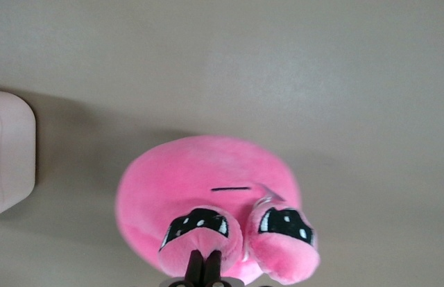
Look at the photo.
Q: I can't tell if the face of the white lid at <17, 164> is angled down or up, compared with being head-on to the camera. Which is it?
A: down
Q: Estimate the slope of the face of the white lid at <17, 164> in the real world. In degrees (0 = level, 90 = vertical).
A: 81 degrees
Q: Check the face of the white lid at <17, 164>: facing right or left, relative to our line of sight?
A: right
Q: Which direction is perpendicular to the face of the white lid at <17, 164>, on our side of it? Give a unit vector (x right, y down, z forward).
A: [0.97, 0.16, 0.17]
